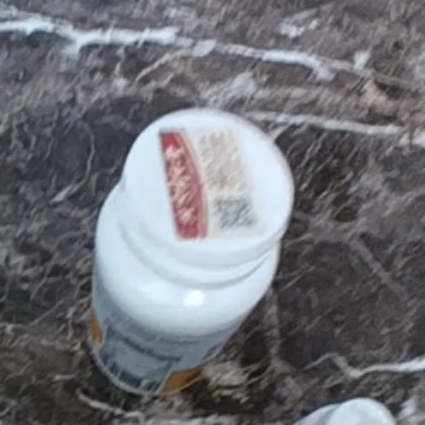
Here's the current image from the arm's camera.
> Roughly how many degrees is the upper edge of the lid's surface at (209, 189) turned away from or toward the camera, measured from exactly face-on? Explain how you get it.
Normal (right, down, forward): [0.16, -0.53, -0.83]
Result: 35° away from the camera
